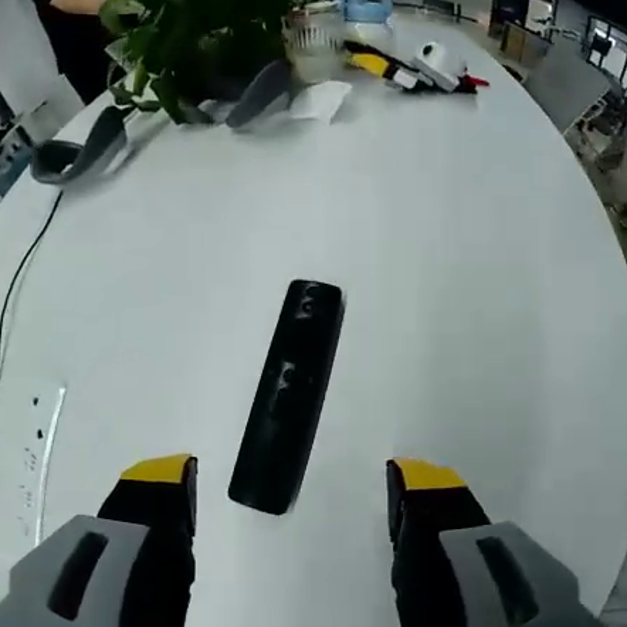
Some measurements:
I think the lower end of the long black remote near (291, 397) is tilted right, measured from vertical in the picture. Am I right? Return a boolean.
False
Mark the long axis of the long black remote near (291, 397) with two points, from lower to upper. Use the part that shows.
(259, 511) and (321, 281)
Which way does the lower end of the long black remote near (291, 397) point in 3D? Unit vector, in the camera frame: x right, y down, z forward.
[-0.23, 0.90, -0.38]
